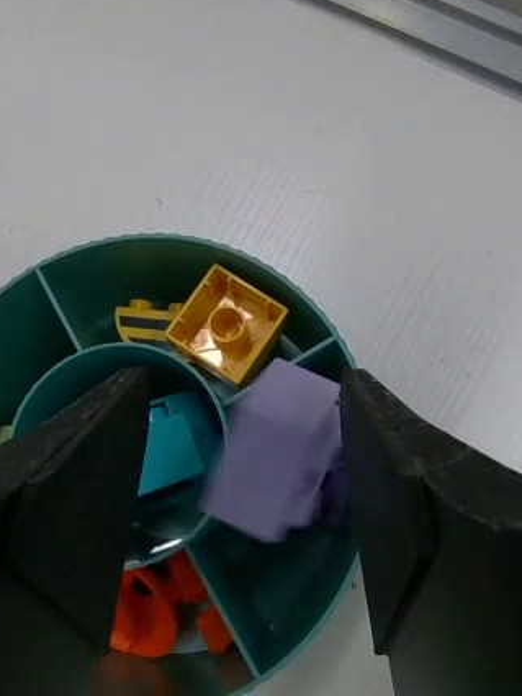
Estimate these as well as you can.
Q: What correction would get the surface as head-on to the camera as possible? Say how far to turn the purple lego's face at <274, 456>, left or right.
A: turn it 4 deg left
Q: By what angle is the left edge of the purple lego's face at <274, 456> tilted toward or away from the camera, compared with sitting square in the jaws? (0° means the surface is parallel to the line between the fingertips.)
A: 4 deg toward
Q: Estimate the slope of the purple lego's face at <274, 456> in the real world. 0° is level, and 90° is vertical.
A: 7 deg
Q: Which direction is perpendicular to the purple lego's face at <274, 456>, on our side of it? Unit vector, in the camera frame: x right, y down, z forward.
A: x=0.06, y=-0.30, z=-0.95
